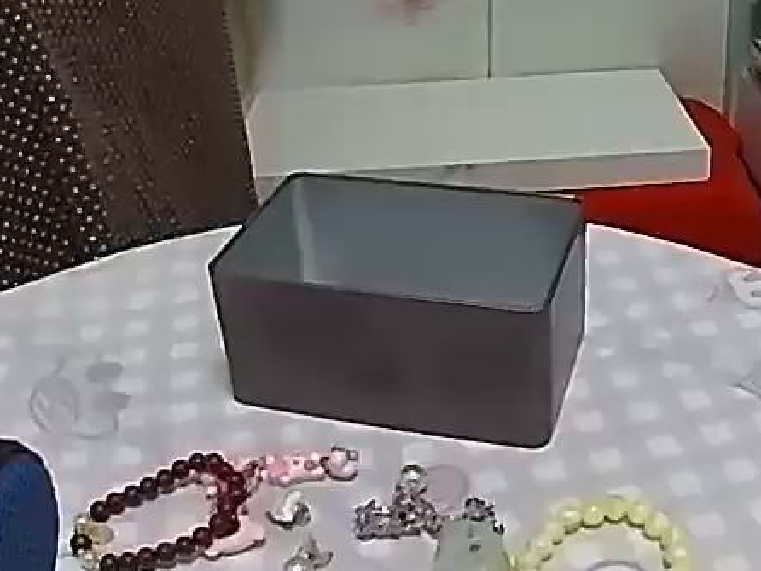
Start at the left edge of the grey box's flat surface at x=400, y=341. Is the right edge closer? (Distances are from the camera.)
yes
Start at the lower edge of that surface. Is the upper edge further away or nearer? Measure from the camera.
nearer
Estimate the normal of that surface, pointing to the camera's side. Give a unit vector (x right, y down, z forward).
[-0.32, 0.51, -0.79]
